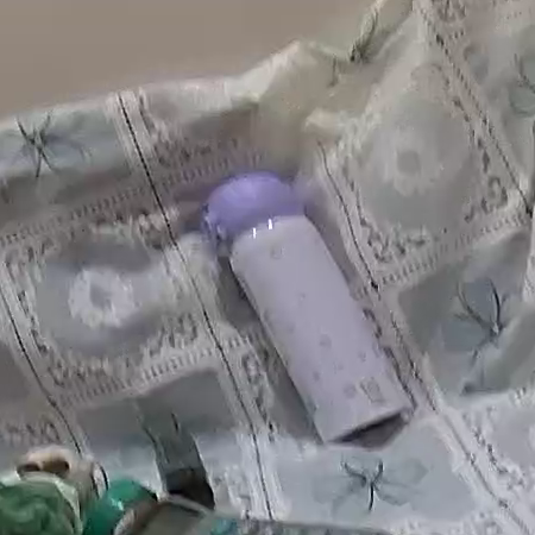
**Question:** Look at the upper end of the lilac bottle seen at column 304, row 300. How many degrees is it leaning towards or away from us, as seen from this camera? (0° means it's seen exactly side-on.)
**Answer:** 15 deg away from us

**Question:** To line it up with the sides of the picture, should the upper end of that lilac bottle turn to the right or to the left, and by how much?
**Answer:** Turn it 25 deg to the right

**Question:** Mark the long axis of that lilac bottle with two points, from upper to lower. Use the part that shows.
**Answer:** column 242, row 173 and column 361, row 430

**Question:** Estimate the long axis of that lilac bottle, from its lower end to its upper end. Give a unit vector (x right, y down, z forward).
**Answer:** (-0.38, -0.88, 0.30)

